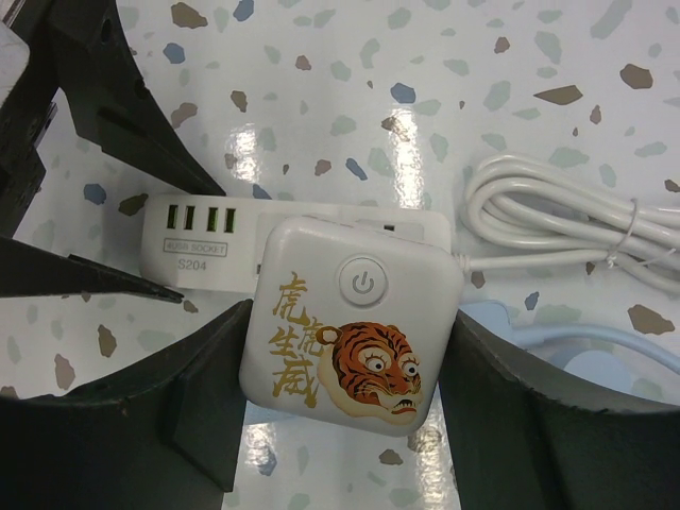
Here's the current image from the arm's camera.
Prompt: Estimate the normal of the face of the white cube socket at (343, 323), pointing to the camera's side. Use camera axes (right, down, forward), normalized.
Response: (-0.04, 0.12, -0.99)

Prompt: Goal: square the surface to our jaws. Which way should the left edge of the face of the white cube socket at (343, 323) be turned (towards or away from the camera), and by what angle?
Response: Turn it towards the camera by 1 deg

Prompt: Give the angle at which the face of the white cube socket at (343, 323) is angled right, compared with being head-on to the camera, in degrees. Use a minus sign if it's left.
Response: -2

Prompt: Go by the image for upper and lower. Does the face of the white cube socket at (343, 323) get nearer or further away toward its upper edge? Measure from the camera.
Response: Nearer

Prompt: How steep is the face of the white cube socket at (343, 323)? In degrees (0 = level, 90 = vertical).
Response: 14 deg

